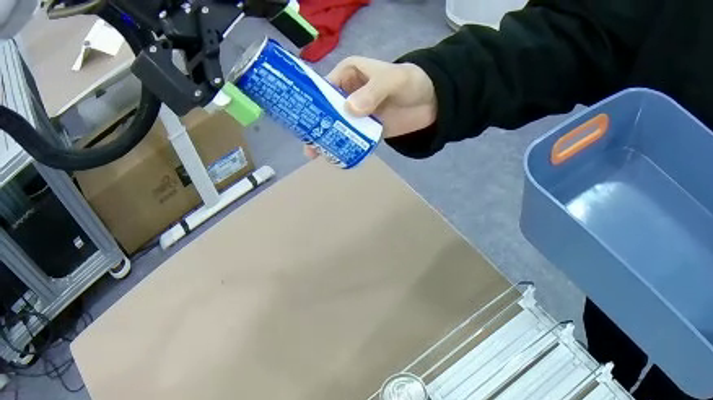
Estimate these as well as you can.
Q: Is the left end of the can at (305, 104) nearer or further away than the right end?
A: nearer
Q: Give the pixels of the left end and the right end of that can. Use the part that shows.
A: (244, 53) and (366, 156)
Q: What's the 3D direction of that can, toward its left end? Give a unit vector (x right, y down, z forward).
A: x=-0.71, y=-0.58, z=-0.40
